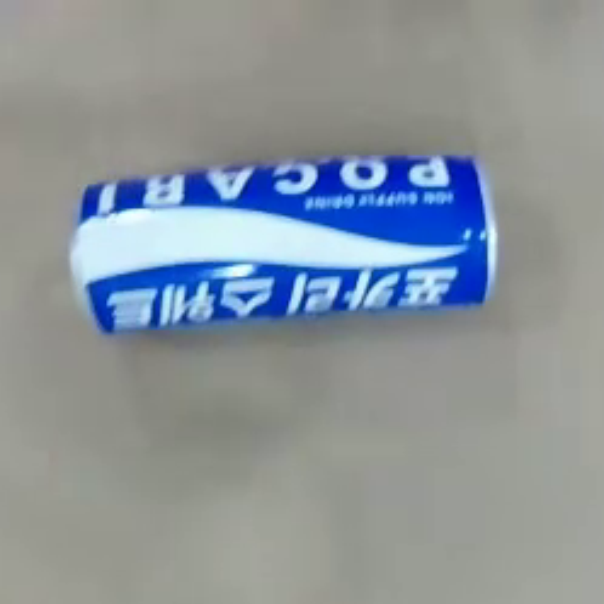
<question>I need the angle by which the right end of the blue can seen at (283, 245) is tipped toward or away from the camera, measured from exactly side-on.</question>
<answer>toward the camera by 2 deg</answer>
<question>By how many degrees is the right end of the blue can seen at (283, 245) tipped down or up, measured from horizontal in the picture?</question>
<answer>up by 3 deg</answer>
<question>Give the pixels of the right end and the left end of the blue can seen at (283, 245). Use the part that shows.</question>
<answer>(496, 242) and (71, 262)</answer>
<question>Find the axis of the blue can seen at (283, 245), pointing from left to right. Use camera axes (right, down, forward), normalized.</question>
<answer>x=1.00, y=-0.05, z=-0.02</answer>
